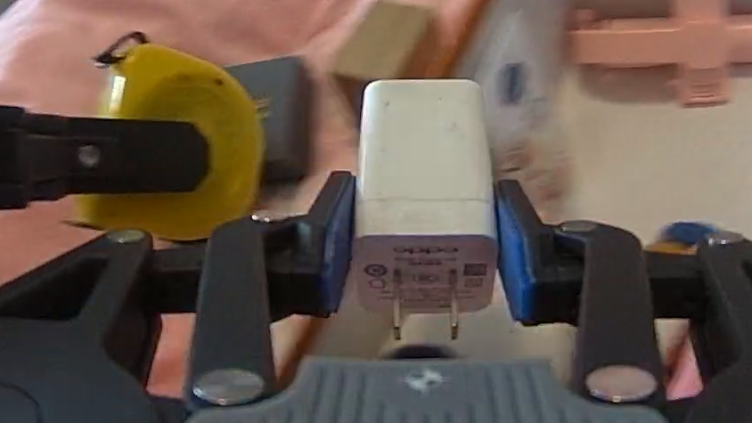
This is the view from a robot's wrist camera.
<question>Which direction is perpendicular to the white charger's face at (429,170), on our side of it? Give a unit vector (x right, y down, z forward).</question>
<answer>(-0.10, -0.62, -0.78)</answer>
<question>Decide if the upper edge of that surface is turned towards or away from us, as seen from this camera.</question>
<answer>away from us</answer>
